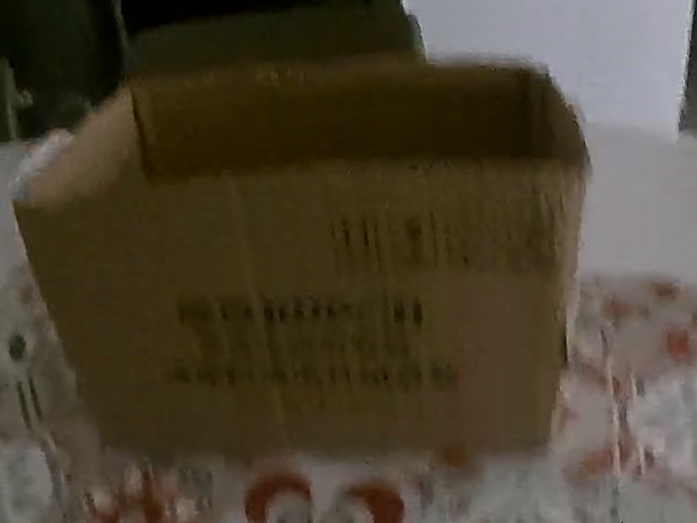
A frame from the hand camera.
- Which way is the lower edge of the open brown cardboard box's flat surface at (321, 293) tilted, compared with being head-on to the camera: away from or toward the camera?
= away
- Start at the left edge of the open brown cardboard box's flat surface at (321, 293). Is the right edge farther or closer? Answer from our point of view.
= closer
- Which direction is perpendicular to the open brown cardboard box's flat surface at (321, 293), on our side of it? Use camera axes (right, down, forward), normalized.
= (-0.11, 0.55, -0.83)
